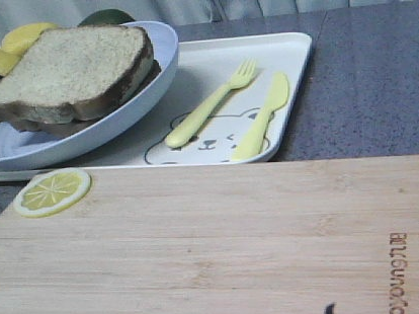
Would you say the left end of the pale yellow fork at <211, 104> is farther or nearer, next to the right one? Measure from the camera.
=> nearer
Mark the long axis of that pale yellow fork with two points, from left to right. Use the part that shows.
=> <168, 146> and <256, 61>
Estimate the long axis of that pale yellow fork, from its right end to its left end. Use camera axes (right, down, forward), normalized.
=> [-0.50, 0.55, -0.66]
